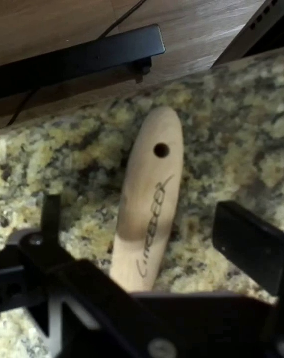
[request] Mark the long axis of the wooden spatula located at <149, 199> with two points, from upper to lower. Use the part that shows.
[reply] <166, 106> and <131, 292>
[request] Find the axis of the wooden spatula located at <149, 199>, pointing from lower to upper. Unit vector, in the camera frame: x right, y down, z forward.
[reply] x=0.18, y=-0.98, z=0.05
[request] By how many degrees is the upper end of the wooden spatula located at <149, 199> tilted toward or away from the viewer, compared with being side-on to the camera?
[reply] 0°
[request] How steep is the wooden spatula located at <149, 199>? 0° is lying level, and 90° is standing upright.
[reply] 0°
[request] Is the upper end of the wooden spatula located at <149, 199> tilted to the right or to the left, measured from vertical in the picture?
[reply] to the right
